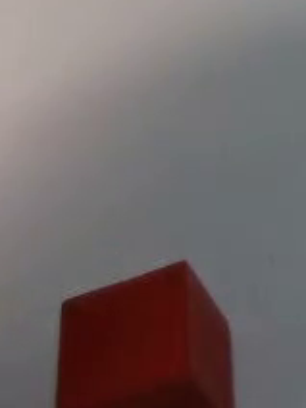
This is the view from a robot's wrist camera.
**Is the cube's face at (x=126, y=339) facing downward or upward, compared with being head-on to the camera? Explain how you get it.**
Normal (right, down, forward): (-0.37, -0.60, -0.71)
Result: upward

